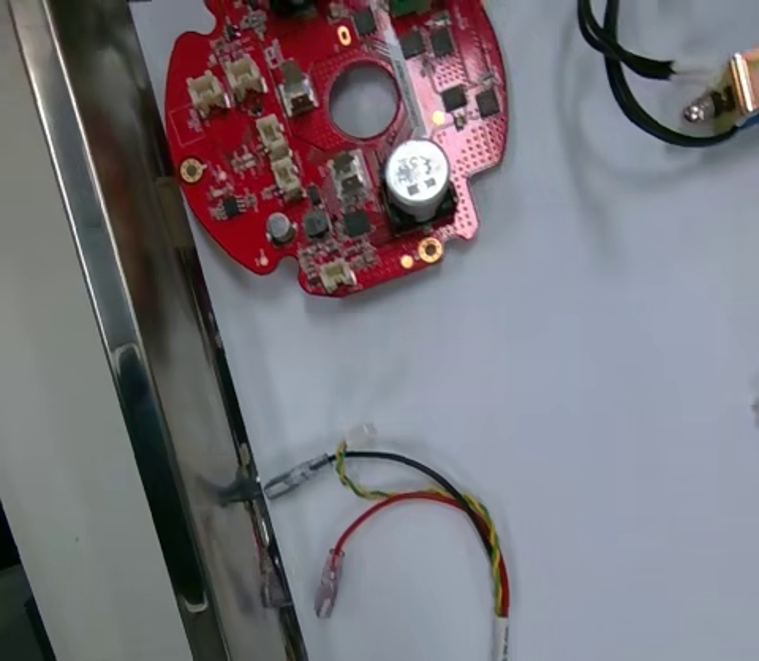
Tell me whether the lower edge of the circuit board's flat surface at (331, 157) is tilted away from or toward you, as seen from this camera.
Toward me
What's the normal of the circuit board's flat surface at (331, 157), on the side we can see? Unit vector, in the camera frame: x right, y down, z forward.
x=-0.04, y=-0.11, z=-0.99
